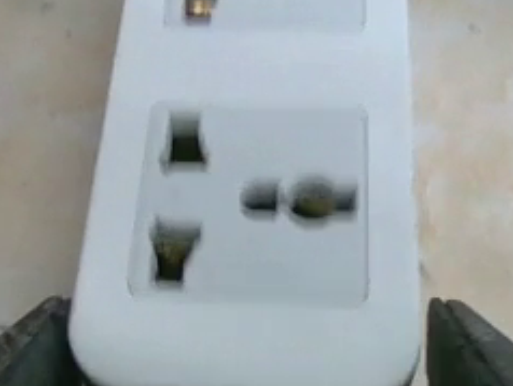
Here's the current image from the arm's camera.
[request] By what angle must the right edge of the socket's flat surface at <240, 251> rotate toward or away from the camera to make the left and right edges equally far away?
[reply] turn it away from the camera by 2 deg
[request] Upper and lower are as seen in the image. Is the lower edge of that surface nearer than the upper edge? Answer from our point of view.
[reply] yes
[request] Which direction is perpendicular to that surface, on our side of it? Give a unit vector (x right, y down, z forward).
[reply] [-0.01, -0.53, -0.85]
